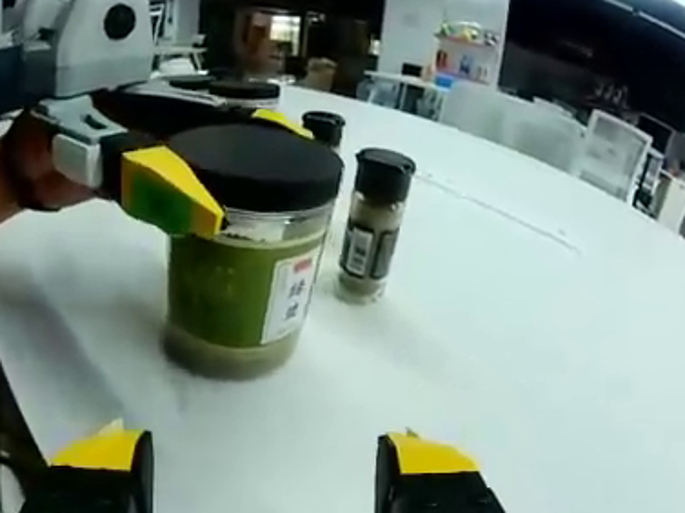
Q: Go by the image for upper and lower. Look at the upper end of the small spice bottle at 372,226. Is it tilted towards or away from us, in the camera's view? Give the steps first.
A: Ends: upper 387,149; lower 355,302
Axis, lower to upper (right, down, forward): [0.17, -0.86, -0.47]
Result: towards us
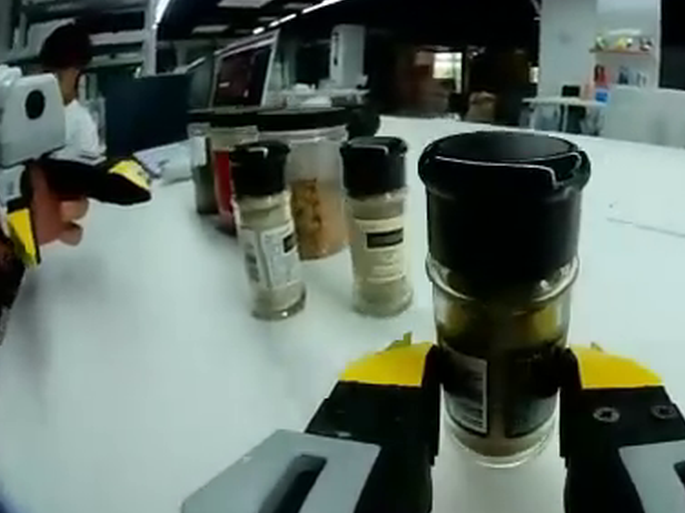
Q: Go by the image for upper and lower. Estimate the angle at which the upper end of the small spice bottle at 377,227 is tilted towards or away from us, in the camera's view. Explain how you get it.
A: Ends: upper 374,137; lower 384,316
Axis, lower to upper (right, down, forward): [-0.08, -0.92, -0.37]
Result: 19 degrees towards us
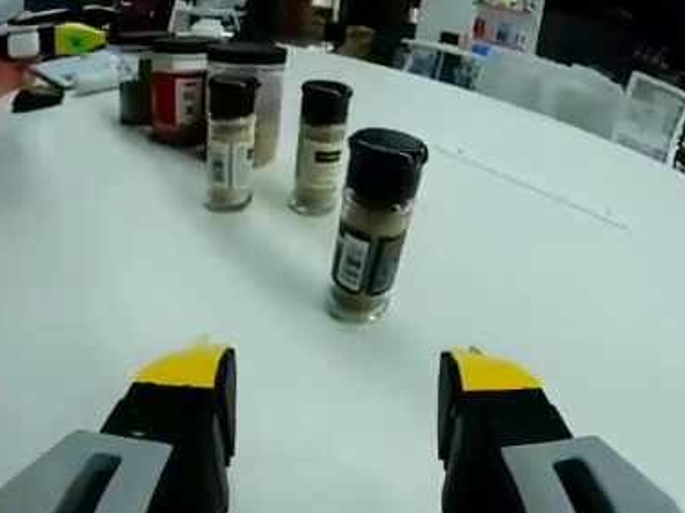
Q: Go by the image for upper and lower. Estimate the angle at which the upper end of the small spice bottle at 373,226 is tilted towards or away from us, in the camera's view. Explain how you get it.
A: Ends: upper 392,130; lower 353,322
Axis, lower to upper (right, down, forward): [0.14, -0.83, -0.55]
Result: 30 degrees towards us
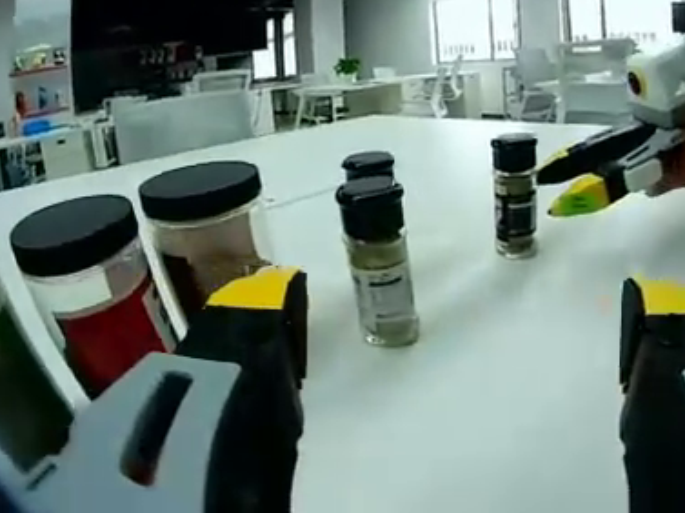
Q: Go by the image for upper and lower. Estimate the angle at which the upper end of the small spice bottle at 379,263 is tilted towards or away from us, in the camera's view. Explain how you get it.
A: Ends: upper 367,178; lower 394,346
Axis, lower to upper (right, down, forward): [-0.15, -0.89, -0.43]
Result: 29 degrees towards us
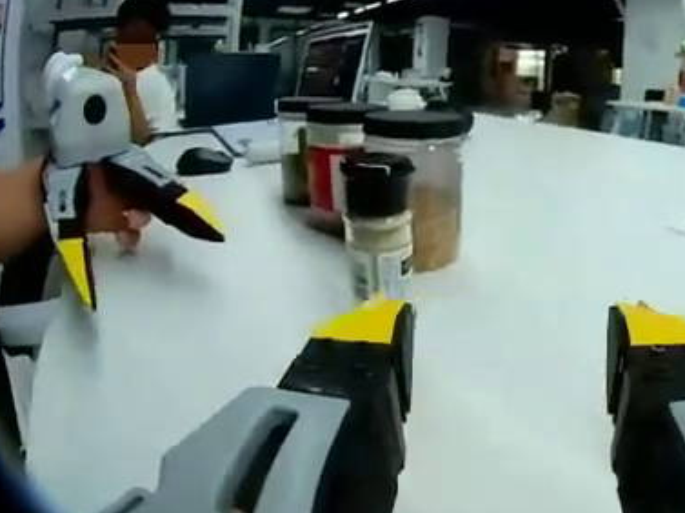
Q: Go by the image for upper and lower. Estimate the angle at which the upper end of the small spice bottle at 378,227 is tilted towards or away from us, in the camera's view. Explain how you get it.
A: Ends: upper 379,154; lower 379,299
Axis, lower to upper (right, down, forward): [-0.01, -0.95, -0.32]
Result: 15 degrees towards us
